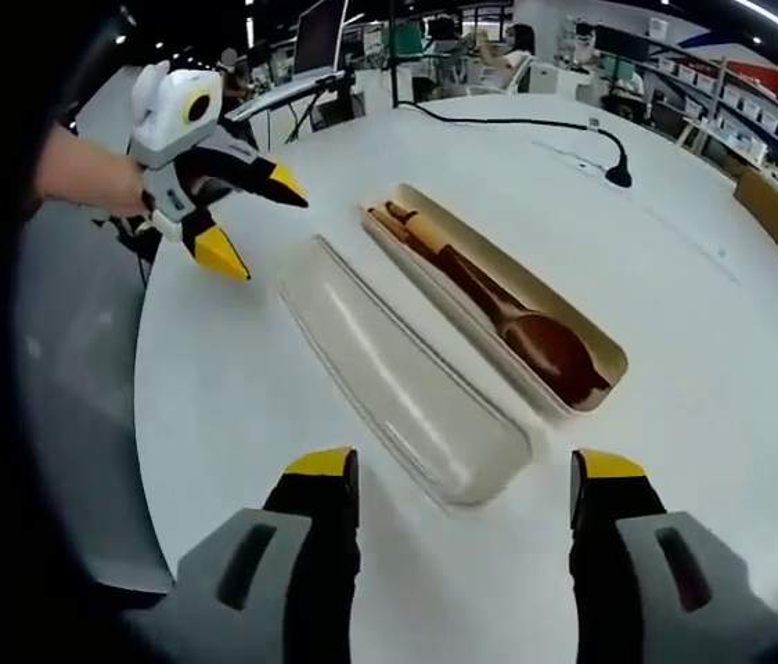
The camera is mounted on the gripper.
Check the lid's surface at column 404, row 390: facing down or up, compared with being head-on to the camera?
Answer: Up.
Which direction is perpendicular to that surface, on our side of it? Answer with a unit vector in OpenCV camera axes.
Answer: [-0.20, -0.55, -0.81]
